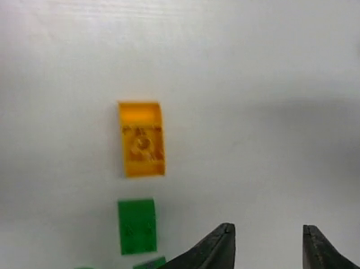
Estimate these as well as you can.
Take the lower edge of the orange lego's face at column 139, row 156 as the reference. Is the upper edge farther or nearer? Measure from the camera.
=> nearer
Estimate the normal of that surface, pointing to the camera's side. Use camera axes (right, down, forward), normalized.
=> [0.16, 0.16, -0.97]
